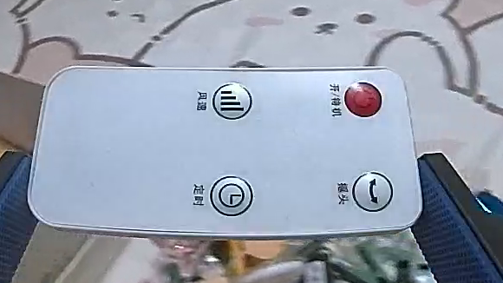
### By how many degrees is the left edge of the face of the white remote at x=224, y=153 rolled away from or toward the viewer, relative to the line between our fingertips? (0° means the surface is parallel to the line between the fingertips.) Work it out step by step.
Normal (right, down, forward): (0.03, -0.32, -0.95)
Line between the fingertips: (1.00, 0.00, 0.05)
Result: Away from the viewer by 1 deg.

